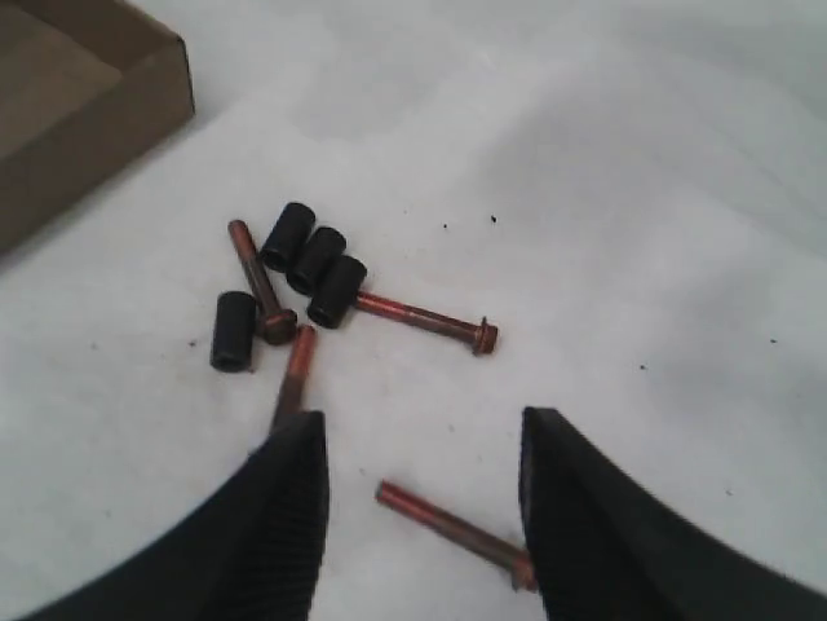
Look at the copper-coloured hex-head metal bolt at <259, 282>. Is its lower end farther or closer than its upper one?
Closer.
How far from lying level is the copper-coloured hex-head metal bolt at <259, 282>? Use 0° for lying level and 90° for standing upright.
2°.
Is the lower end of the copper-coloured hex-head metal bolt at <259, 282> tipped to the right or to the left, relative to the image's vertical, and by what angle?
23° right.
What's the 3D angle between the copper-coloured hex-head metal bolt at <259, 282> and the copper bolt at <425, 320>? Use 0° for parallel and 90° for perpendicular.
49°.
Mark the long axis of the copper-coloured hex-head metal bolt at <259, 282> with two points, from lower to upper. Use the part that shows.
<284, 343> and <233, 220>
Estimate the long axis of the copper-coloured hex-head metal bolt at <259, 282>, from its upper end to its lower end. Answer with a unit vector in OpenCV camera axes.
(0.43, 0.79, -0.43)
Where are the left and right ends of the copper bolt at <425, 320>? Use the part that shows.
<356, 298> and <496, 341>
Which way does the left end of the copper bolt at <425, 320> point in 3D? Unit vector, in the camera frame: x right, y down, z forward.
(-0.96, -0.29, 0.04)
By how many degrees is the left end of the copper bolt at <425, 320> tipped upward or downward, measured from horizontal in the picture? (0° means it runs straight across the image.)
17° up.
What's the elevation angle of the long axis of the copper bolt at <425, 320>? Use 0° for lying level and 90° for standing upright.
1°.
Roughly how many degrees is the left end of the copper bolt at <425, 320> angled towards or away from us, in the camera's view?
1° away.
